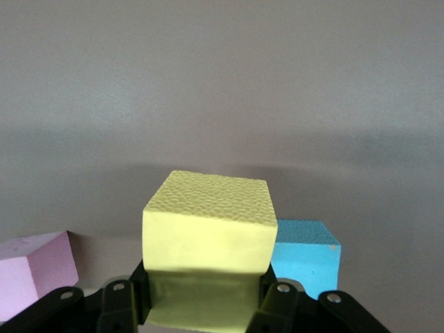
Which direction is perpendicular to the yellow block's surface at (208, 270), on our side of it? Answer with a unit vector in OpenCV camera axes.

[-0.04, 0.27, -0.96]

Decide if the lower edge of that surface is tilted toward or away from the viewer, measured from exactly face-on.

Away.

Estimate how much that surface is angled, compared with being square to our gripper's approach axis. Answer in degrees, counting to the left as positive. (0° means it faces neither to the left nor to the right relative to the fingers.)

2

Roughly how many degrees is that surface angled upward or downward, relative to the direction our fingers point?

11 deg down.

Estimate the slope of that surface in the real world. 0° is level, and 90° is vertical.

6 deg.

